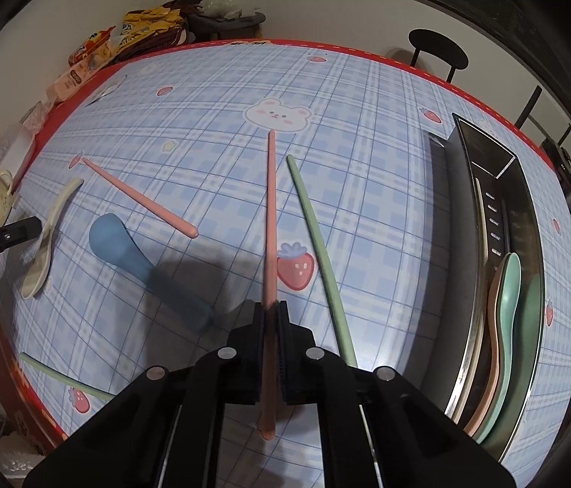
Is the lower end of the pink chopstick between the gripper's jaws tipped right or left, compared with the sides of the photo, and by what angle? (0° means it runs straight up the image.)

Left by 1 degree.

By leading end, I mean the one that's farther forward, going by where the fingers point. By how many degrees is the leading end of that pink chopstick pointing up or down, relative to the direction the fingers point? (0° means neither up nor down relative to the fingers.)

Up by 51 degrees.

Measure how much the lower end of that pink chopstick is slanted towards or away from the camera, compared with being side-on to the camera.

Towards by 25 degrees.

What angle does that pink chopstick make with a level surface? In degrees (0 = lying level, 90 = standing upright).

3 degrees.

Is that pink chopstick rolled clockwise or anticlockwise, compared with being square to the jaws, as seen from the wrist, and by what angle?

Clockwise by 1 degree.

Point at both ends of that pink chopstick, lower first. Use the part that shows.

(268, 440) and (272, 130)

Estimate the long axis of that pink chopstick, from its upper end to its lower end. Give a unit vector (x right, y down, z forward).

[0.02, 0.90, -0.43]

